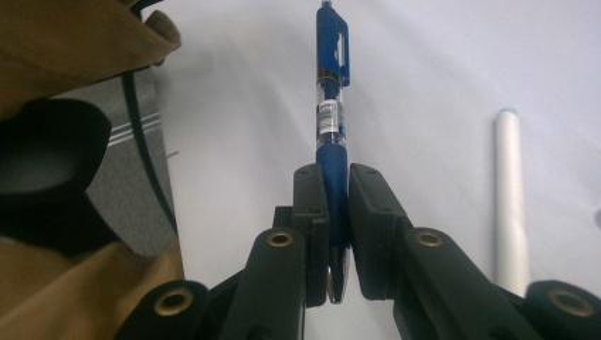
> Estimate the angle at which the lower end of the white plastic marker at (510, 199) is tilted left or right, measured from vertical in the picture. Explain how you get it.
Ends: lower (514, 294); upper (505, 108)
Result: 3 deg right
